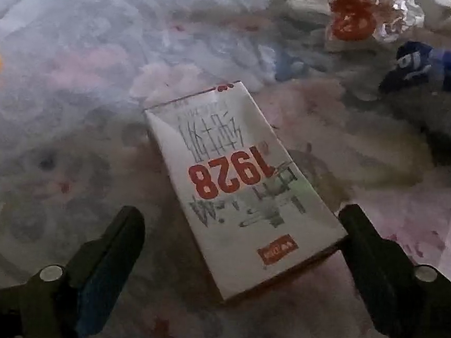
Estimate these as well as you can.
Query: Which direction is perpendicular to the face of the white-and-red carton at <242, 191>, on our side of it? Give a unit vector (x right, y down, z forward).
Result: [-0.02, -0.52, -0.86]
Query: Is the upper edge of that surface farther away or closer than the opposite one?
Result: Farther away
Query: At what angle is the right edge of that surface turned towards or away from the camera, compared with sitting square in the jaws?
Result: 0°
